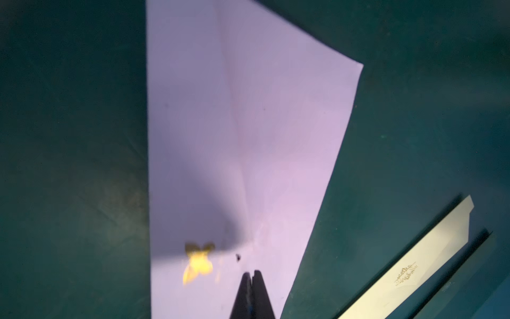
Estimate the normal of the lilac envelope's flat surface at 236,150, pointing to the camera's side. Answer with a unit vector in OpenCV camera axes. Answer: x=0.31, y=0.34, z=-0.89
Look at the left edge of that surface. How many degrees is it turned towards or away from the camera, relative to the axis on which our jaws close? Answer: towards by 17°
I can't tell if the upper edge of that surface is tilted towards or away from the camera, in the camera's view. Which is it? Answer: towards
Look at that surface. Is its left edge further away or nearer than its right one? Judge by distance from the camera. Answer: nearer
